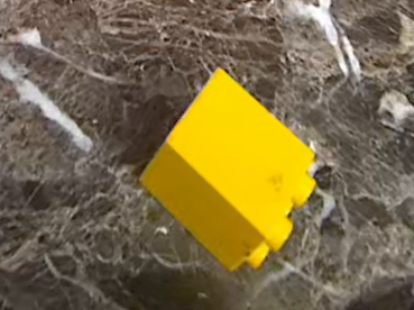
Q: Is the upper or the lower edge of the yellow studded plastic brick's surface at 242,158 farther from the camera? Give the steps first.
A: Normal (right, down, forward): (0.32, -0.36, -0.87)
Result: upper
